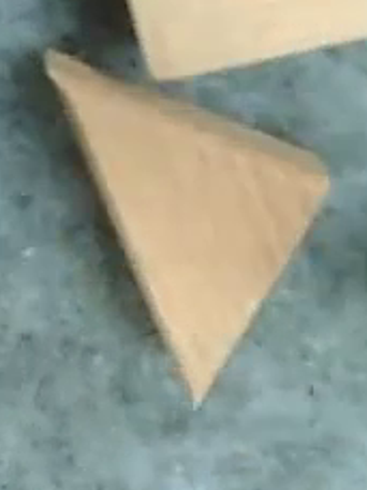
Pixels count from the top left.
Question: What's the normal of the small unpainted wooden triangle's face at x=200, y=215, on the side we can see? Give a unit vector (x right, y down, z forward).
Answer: [0.11, 0.50, -0.86]

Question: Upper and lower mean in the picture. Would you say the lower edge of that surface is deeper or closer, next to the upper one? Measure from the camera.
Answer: Deeper

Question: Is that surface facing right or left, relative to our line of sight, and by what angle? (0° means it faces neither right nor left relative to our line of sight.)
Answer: 8 degrees right

